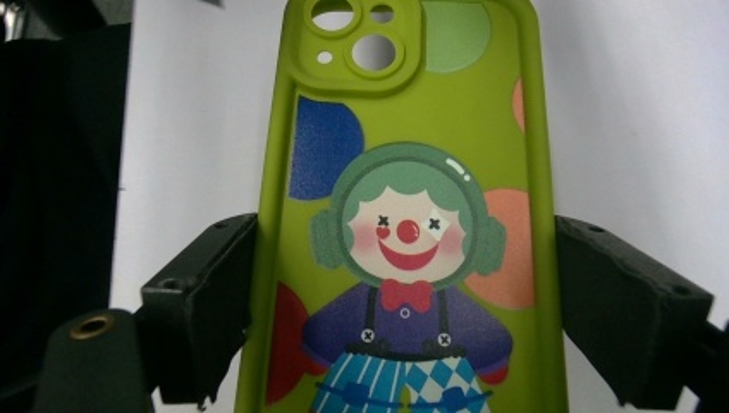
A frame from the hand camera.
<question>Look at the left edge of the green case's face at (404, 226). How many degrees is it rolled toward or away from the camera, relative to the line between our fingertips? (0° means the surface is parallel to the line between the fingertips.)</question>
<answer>1° away</answer>
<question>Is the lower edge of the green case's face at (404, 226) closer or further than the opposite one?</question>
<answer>Closer</answer>
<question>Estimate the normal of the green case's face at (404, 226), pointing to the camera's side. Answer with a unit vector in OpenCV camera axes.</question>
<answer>[-0.01, -0.26, -0.97]</answer>
